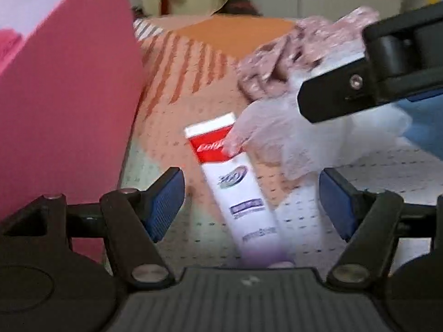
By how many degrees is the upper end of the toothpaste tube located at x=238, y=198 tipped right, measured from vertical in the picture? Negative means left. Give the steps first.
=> Ends: upper x=200, y=121; lower x=278, y=273
Result: -27
